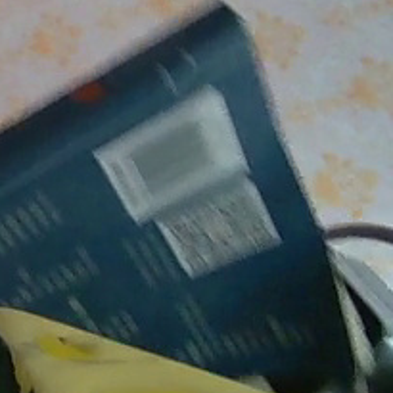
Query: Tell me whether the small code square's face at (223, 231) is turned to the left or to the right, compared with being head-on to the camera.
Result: right
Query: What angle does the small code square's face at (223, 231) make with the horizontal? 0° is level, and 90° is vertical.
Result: 82 degrees
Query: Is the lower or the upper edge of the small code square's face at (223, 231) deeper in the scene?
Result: lower
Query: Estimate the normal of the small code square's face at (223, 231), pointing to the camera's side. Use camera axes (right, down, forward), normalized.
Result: x=0.47, y=0.66, z=-0.59
